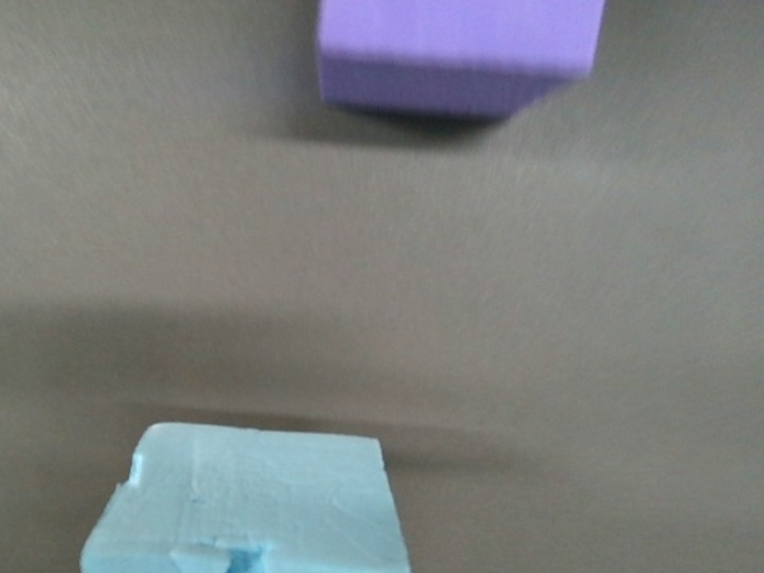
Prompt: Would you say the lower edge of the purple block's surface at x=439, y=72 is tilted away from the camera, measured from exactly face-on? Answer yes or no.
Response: Yes

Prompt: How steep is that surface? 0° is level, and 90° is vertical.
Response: 88 deg

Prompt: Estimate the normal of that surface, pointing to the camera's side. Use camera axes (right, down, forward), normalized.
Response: (-0.11, 0.99, 0.03)

